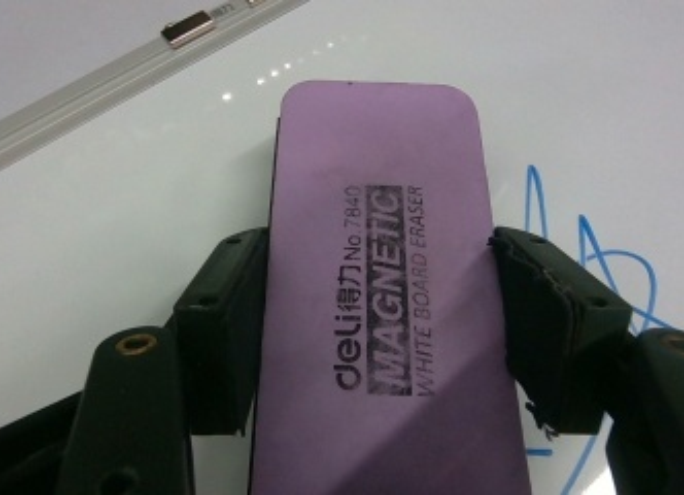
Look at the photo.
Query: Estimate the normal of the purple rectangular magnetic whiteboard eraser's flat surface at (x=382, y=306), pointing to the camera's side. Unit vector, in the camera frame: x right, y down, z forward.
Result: (0.05, -0.38, -0.92)
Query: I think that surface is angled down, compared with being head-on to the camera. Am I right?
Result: No.
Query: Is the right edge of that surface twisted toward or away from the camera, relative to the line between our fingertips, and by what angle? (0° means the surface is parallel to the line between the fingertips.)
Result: Away by 2 degrees.
